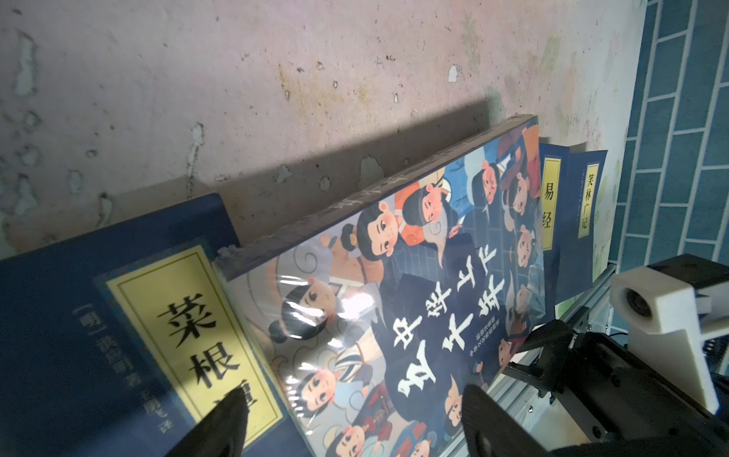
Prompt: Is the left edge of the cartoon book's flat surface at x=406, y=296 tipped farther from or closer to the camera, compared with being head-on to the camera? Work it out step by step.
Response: Normal (right, down, forward): x=0.58, y=0.07, z=-0.81
Result: closer

